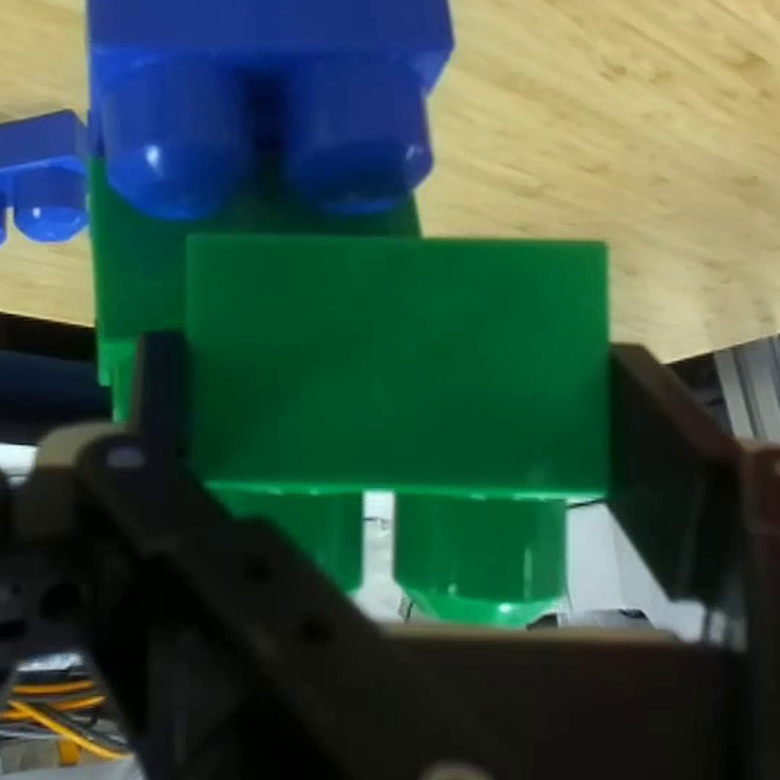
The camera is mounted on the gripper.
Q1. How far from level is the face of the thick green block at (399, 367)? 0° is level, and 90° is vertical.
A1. 77°

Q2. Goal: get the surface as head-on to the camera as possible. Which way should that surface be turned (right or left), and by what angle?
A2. turn it left by 10°

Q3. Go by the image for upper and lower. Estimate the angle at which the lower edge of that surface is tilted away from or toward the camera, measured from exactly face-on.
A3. toward by 4°

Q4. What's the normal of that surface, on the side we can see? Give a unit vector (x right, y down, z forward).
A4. x=0.16, y=-0.04, z=-0.99

